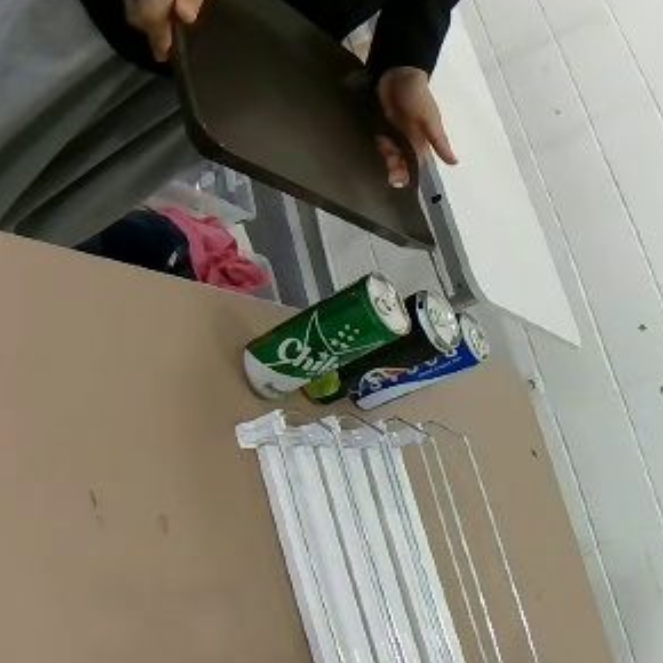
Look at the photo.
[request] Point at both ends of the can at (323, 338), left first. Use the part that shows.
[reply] (247, 378) and (399, 299)
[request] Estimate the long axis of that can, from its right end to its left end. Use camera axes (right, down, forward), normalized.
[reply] x=-0.79, y=0.40, z=0.47
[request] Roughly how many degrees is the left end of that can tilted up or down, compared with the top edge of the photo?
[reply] Down by 27 degrees
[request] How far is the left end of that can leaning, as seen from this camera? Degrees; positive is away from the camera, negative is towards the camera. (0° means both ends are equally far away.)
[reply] 29
